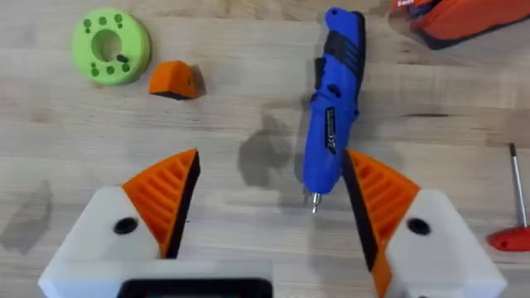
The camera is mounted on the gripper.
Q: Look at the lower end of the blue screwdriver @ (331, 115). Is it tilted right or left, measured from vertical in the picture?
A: left
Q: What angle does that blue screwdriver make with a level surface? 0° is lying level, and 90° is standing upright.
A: 3°
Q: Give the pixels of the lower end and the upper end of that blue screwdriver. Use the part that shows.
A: (312, 212) and (352, 9)
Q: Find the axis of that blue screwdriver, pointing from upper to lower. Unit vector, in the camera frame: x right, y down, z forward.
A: (-0.18, 0.98, 0.06)
